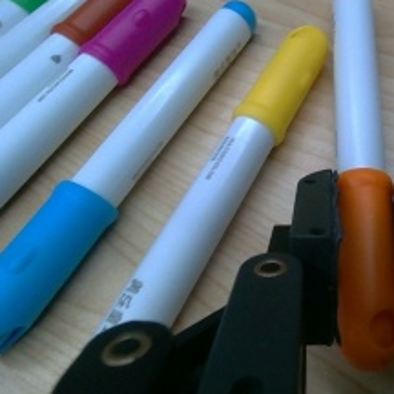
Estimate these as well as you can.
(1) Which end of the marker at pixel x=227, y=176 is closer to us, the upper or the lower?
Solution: The lower end
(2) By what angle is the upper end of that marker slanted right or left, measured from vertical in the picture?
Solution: 31 degrees right
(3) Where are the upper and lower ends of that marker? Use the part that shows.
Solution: x=318, y=28 and x=126, y=341
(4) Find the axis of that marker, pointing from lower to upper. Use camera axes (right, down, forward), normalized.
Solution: x=0.50, y=-0.83, z=0.24
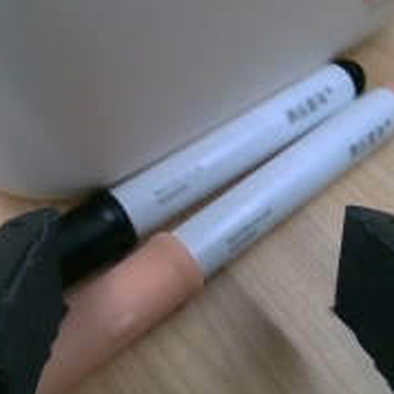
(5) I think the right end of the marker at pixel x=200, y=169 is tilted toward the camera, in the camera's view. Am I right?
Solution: No
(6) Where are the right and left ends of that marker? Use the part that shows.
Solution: x=363, y=71 and x=49, y=259
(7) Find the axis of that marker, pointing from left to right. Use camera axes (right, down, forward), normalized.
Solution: x=0.79, y=-0.49, z=0.38
